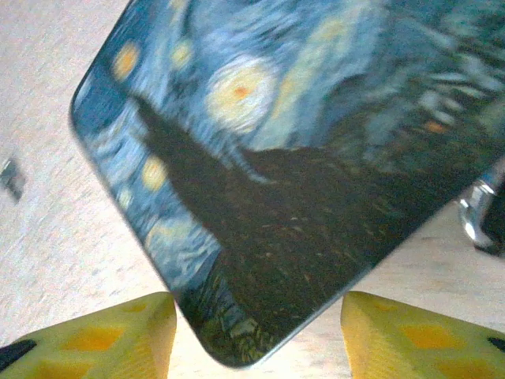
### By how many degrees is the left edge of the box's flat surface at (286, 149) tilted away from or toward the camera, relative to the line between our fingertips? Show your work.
Normal (right, down, forward): x=-0.44, y=-0.06, z=-0.90
Line between the fingertips: x=1.00, y=-0.01, z=-0.01
Result: away from the camera by 25°

